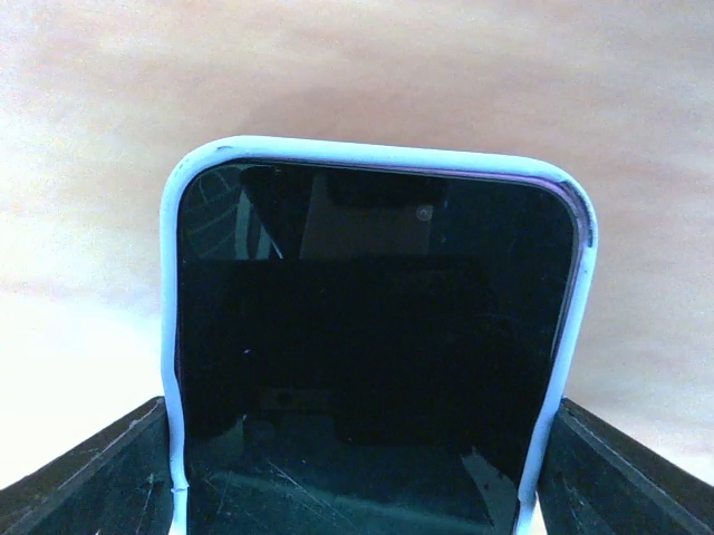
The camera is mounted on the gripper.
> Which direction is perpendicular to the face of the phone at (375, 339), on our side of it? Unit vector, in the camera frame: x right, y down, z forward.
x=0.02, y=0.22, z=-0.98
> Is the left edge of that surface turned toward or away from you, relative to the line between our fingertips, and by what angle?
toward by 1°
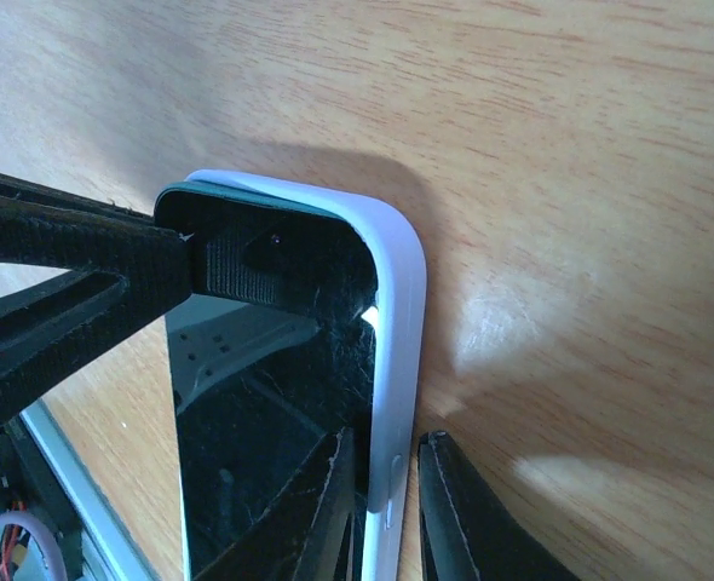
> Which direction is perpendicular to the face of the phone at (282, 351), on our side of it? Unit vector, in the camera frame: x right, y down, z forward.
x=-0.60, y=0.25, z=-0.76
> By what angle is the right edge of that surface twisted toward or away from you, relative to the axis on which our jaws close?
toward by 33°
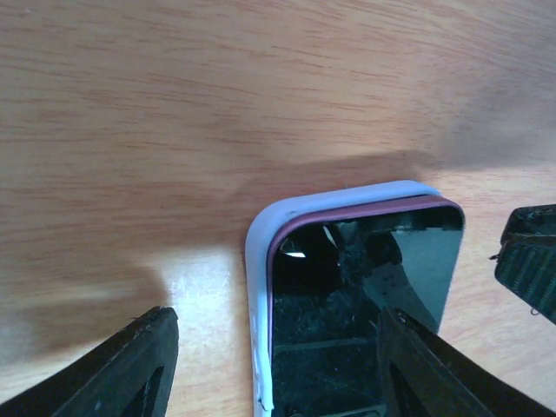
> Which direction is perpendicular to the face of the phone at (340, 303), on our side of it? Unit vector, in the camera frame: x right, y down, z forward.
x=0.36, y=0.34, z=-0.87
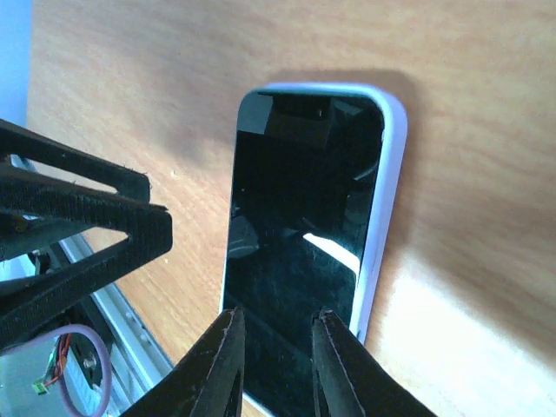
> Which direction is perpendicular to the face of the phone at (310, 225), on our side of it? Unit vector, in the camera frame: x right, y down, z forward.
x=-0.64, y=0.10, z=-0.77
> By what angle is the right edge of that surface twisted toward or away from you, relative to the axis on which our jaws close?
toward by 39°
